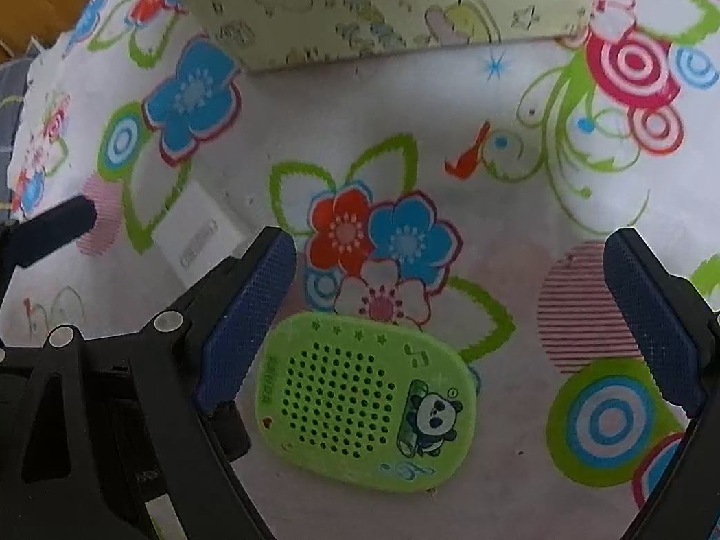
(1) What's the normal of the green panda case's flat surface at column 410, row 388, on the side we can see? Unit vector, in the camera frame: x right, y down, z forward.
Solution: [-0.31, -0.17, -0.94]
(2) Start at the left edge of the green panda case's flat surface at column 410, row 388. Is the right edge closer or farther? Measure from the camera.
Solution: closer
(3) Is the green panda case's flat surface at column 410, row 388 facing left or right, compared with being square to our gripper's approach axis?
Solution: left
